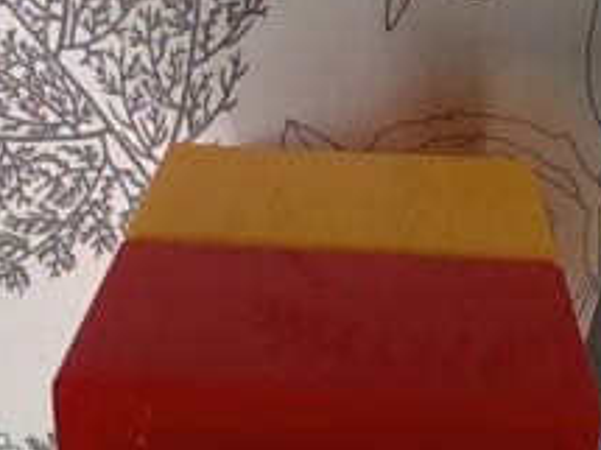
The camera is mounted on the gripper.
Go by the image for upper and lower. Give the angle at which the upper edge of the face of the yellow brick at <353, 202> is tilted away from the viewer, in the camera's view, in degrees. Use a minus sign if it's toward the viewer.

66

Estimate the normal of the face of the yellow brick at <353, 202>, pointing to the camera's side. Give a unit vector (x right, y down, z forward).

(0.02, -0.91, -0.42)

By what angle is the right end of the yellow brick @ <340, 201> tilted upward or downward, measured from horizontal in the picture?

2 degrees downward

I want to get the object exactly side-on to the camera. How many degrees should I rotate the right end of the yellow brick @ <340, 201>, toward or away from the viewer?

Turn it 2 degrees toward the viewer

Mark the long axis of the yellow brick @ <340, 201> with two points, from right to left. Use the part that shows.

<556, 207> and <128, 194>

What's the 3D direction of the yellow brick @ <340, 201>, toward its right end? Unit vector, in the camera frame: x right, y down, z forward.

(1.00, 0.03, 0.00)

